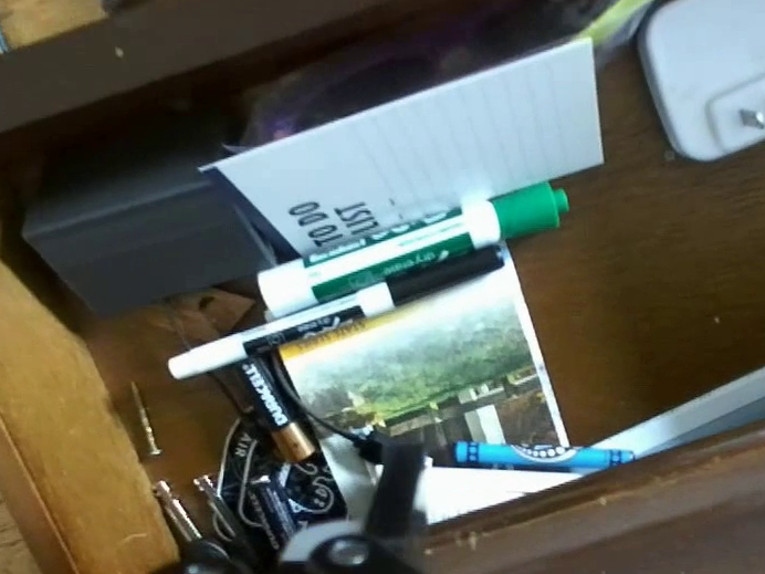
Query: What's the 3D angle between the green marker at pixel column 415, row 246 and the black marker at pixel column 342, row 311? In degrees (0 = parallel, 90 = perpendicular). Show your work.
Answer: Ends: right column 566, row 197; left column 262, row 296
Axis, left to right (right, down, forward): [0.95, -0.32, -0.05]
Other ends: right column 504, row 255; left column 169, row 370
Other axis, left to right: [0.94, -0.33, -0.06]
Result: 1°
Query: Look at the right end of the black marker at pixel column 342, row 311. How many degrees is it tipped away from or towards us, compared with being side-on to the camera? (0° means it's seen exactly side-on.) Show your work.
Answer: Ends: right column 504, row 255; left column 169, row 370
Axis, left to right (right, down, forward): [0.94, -0.33, -0.06]
Result: 7° towards
